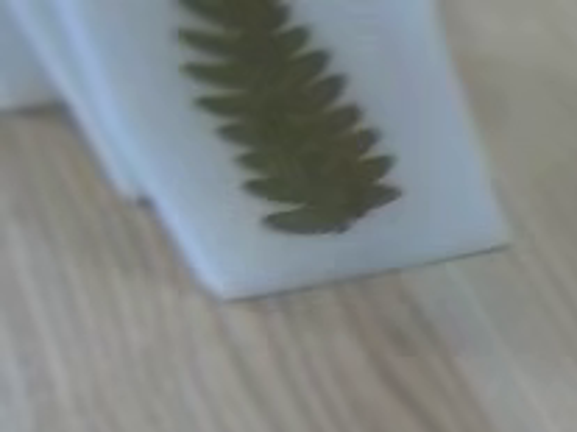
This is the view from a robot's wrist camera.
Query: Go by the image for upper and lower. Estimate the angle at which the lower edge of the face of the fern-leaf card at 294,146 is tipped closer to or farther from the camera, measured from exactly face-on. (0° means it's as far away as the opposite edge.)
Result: Farther by 32 degrees.
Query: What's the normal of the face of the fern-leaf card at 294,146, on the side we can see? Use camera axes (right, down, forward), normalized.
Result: [0.10, 0.57, -0.82]
